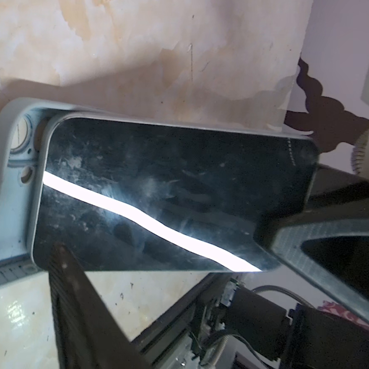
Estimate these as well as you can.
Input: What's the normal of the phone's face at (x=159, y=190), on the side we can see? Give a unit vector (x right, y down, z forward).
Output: [0.68, 0.37, -0.63]
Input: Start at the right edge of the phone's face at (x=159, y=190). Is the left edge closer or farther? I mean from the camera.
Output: closer
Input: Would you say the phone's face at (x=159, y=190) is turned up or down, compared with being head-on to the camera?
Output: down
